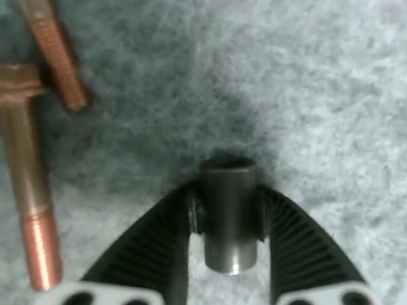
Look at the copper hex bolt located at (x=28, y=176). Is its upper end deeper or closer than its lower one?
closer
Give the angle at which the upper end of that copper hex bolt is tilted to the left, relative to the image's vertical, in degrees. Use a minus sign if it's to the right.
11
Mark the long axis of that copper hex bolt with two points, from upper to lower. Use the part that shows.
(x=8, y=64) and (x=51, y=288)
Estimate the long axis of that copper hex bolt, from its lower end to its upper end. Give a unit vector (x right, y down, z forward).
(-0.07, -0.95, -0.29)
